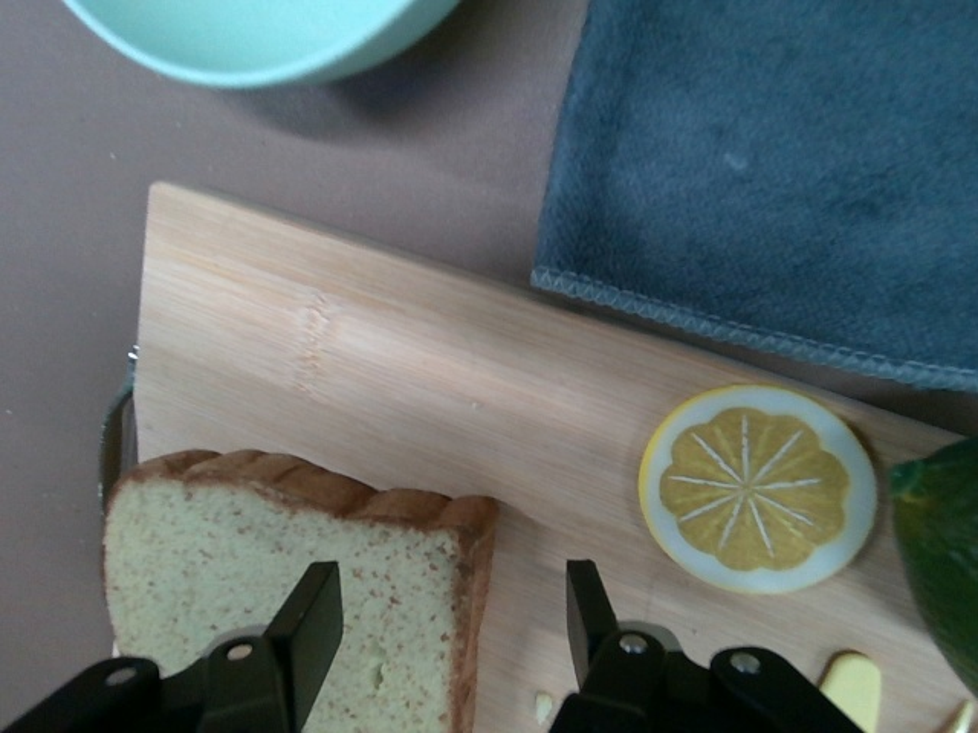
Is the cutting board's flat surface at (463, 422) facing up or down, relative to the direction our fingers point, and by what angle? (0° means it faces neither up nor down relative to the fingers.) down by 7 degrees
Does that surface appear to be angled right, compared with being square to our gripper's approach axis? no
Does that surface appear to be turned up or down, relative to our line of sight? down
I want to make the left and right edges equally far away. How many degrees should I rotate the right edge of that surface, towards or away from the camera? turn it away from the camera by 21 degrees
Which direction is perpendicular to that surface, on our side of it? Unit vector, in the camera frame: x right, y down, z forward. [-0.30, 0.23, -0.93]
